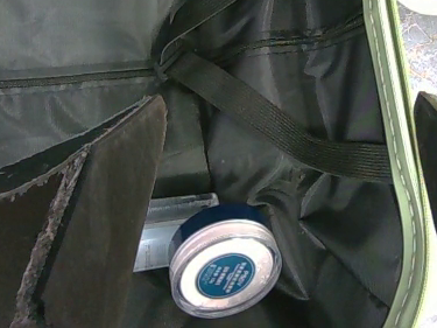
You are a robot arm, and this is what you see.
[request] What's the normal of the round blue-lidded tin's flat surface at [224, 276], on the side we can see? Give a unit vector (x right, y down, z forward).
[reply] [0.20, 0.56, -0.81]
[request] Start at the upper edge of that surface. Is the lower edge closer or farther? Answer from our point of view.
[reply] farther
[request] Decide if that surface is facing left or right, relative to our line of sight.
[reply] right
